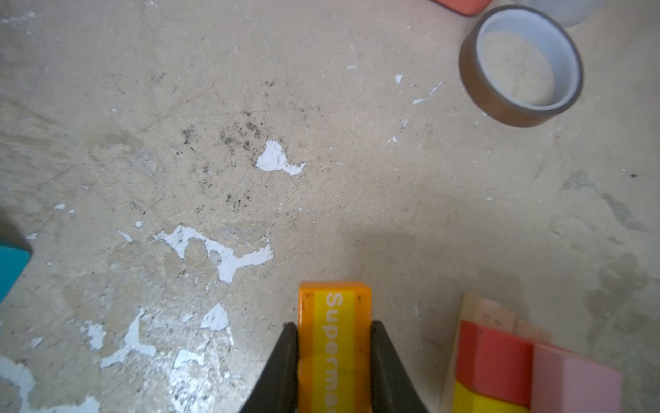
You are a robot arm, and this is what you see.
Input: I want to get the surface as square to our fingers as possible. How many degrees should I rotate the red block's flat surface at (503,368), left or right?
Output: turn it 4 degrees left
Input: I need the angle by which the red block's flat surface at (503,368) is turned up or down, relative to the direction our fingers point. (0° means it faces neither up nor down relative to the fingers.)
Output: 38 degrees up
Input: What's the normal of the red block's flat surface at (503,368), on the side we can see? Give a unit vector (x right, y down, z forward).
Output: x=0.06, y=-0.18, z=-0.98
